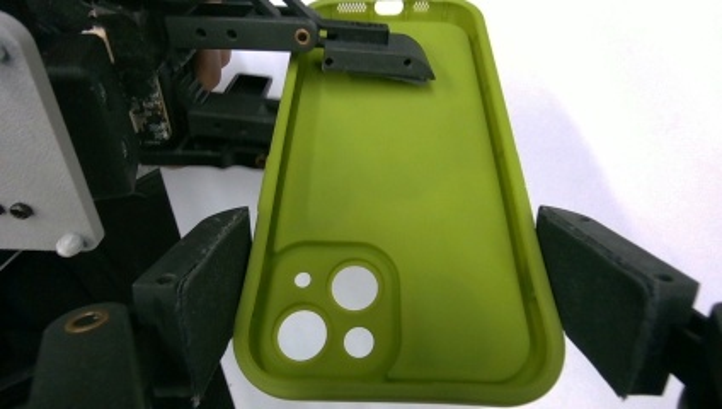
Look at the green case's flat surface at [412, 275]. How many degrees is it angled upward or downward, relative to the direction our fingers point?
43 degrees up.
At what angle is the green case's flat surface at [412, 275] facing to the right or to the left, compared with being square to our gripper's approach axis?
1 degree right.
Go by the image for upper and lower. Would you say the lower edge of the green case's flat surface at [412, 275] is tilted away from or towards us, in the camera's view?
Towards.
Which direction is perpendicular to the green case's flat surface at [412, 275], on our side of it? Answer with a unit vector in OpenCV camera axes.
[0.03, -0.44, -0.90]
